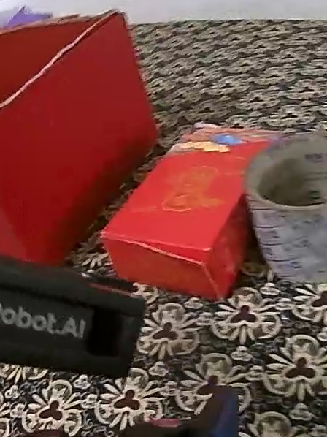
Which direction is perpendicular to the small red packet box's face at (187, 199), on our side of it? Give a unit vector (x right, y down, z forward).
x=-0.29, y=-0.75, z=-0.60
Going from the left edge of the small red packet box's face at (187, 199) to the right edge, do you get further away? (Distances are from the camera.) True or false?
False.
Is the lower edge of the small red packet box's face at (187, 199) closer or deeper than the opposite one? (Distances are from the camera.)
Closer.
